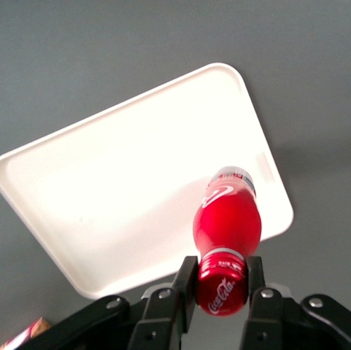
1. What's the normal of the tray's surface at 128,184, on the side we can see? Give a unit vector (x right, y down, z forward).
(-0.17, 0.30, -0.94)
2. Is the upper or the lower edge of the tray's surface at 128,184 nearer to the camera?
Upper.
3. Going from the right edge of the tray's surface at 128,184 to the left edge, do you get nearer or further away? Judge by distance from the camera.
Further away.
